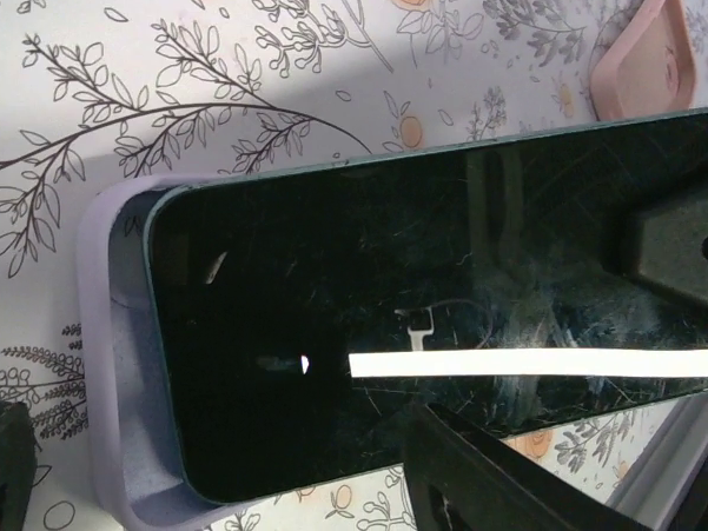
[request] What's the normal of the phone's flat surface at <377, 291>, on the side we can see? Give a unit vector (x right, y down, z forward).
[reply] [0.44, 0.14, -0.89]
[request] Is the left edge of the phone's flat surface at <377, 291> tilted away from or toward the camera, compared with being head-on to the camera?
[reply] Toward.
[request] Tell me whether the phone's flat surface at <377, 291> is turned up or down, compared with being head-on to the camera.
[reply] Down.
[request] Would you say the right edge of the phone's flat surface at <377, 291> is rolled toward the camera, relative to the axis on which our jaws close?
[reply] No.
